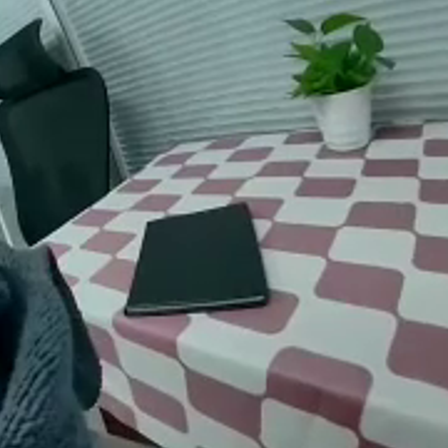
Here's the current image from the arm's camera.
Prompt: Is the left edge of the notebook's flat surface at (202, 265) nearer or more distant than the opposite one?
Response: more distant

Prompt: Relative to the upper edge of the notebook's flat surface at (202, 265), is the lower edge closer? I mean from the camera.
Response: yes

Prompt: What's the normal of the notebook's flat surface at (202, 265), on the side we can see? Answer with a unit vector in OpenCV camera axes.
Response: (-0.16, -0.87, -0.46)

